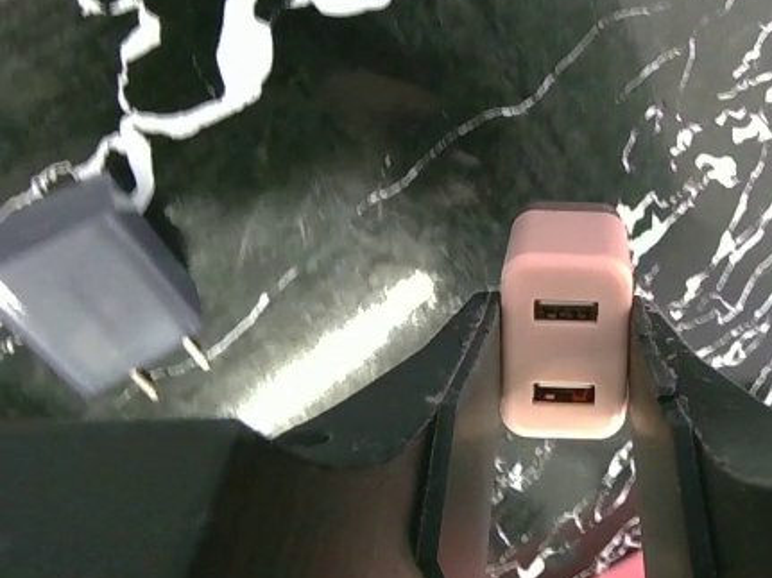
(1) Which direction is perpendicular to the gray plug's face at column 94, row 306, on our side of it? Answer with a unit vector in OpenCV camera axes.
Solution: [0.30, 0.40, -0.86]
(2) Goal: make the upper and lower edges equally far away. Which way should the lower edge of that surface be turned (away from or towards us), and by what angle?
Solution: turn it 25° towards us
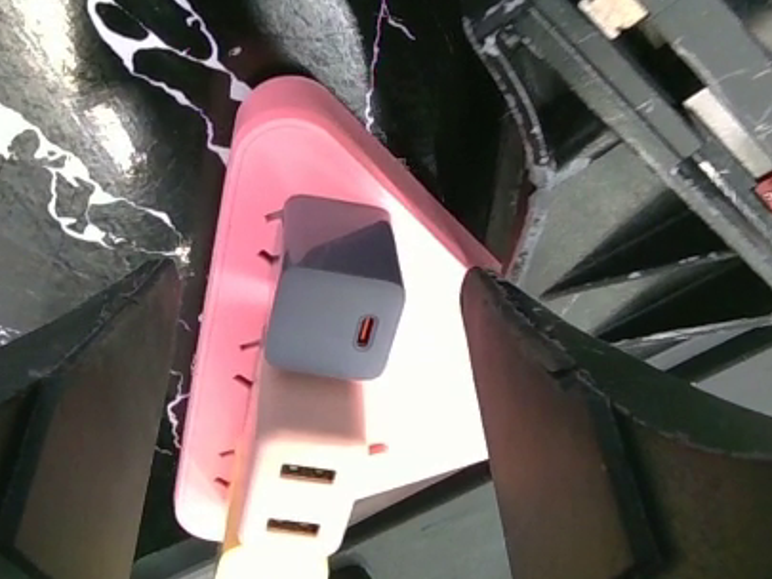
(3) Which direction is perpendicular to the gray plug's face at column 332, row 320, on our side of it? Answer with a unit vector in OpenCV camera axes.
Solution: [0.08, 0.45, -0.89]
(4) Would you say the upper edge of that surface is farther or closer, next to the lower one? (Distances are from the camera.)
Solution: closer
